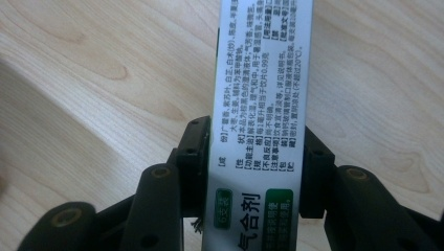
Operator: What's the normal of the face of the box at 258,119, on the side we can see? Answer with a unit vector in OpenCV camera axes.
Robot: x=-0.03, y=0.03, z=-1.00
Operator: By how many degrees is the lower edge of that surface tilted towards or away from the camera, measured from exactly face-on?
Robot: 0°
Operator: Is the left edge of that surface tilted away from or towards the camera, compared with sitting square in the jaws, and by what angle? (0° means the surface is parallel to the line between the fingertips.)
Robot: away from the camera by 2°
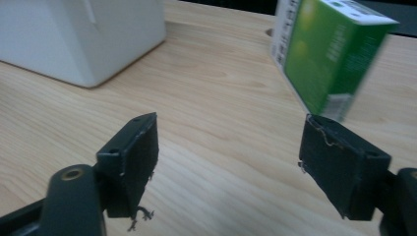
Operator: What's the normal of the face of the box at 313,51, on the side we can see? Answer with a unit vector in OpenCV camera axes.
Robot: x=-1.00, y=0.07, z=-0.06
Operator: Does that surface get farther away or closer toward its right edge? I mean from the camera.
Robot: closer
